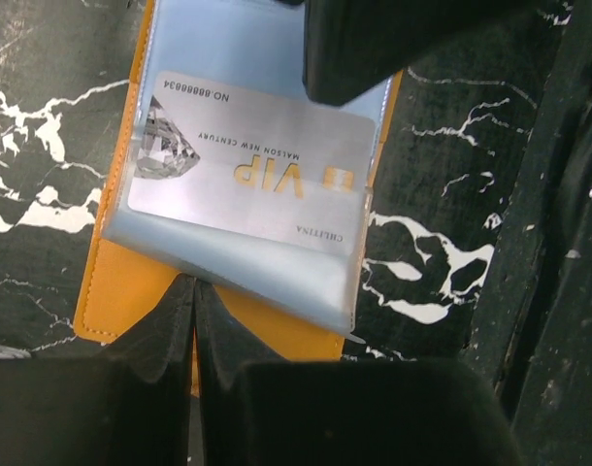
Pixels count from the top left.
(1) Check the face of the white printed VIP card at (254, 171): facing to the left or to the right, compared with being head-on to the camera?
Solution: To the right.
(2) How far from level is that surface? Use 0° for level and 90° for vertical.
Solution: 8 deg.
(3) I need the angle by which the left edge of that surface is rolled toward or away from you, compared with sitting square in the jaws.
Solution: Toward me by 1 deg.
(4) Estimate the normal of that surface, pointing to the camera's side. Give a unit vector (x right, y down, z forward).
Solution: [0.24, -0.06, -0.97]
